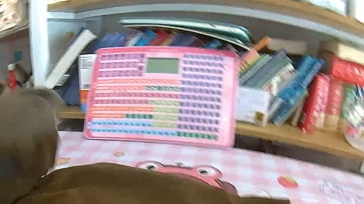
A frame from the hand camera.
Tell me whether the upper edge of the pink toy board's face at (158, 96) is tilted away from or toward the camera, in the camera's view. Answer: away from the camera
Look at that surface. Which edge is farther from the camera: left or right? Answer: the left edge
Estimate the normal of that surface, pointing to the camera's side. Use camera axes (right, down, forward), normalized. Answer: x=-0.07, y=-0.25, z=-0.97
